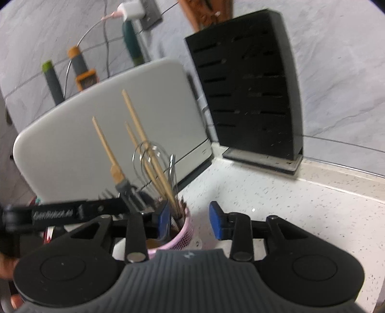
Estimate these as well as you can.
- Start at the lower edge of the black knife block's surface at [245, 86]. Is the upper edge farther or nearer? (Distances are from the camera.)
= Nearer.
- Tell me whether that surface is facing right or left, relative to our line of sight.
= Left.
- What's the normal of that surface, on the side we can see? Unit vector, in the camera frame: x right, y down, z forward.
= (-0.69, 0.56, -0.46)
